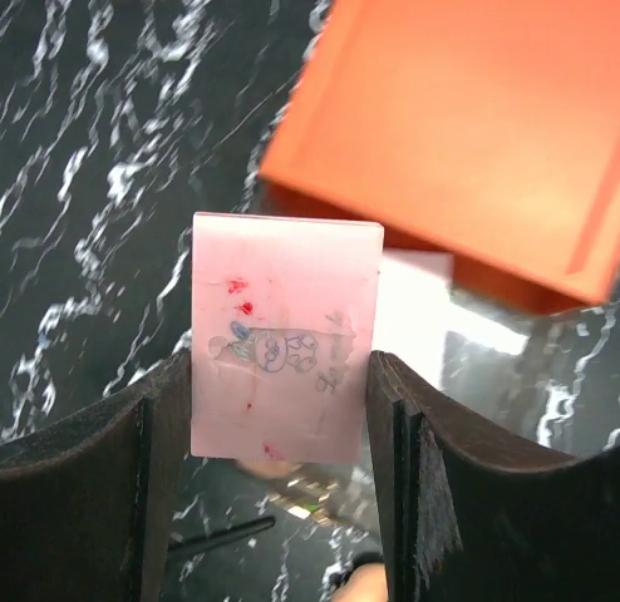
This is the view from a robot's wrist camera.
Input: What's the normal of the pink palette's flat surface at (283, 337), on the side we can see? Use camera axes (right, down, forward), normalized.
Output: x=0.01, y=0.21, z=-0.98
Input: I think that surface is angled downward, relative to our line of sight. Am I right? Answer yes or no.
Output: yes
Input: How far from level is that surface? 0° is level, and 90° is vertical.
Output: 20 degrees
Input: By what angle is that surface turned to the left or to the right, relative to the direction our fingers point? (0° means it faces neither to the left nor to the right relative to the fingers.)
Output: 1 degree left
